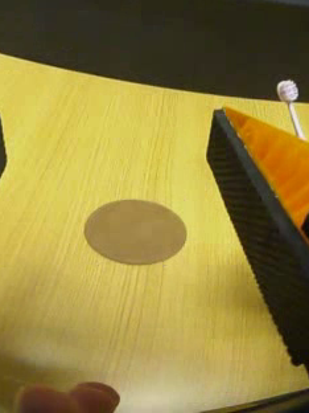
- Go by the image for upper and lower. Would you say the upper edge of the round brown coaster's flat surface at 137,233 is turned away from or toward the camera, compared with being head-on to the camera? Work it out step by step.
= Normal (right, down, forward): x=0.21, y=-0.58, z=-0.78
Result: away
